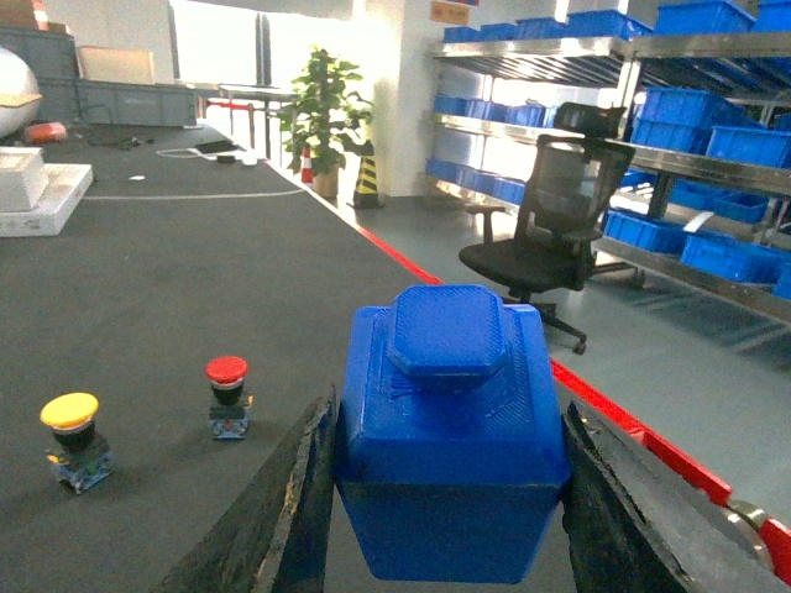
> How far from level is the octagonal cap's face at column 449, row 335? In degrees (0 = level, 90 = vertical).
25°
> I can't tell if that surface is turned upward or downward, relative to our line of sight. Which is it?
upward
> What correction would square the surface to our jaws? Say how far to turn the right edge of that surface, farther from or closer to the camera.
turn it farther from the camera by 2°
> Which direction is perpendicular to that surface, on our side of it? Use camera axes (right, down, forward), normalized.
x=-0.08, y=-0.68, z=-0.73
